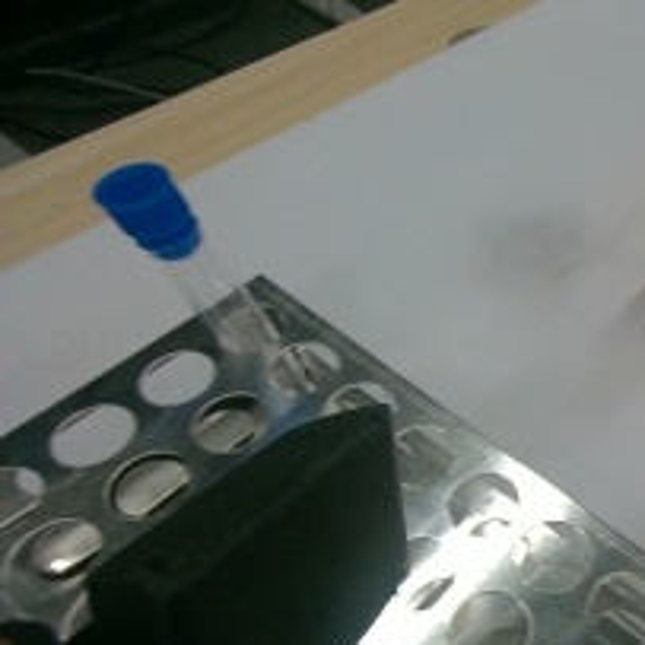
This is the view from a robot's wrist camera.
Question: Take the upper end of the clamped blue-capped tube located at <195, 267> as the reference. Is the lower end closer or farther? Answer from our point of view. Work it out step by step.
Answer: Ends: lower <263, 352>; upper <116, 170>
Axis, upper to lower (right, down, forward): x=0.31, y=0.56, z=0.77
Result: Farther

